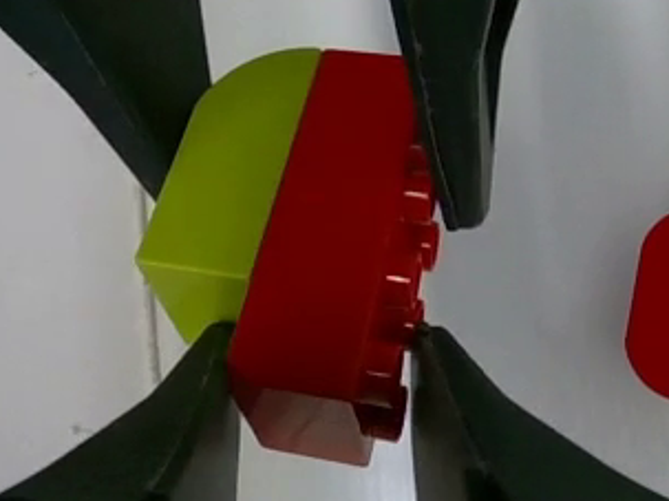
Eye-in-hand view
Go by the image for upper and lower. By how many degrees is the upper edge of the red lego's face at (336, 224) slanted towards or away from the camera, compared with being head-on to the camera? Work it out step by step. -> Normal (right, down, forward): (-0.09, -0.48, -0.87)
Result: 31 deg away
